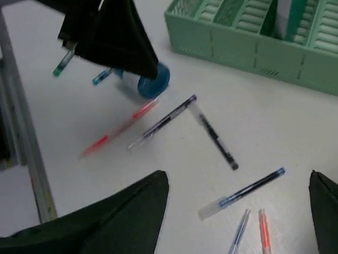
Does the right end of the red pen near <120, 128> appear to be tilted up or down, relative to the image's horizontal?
up
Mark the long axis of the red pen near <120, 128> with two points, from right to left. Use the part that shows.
<158, 99> and <80, 159>
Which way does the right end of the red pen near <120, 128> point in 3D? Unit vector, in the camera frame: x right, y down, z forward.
(0.75, -0.62, 0.21)
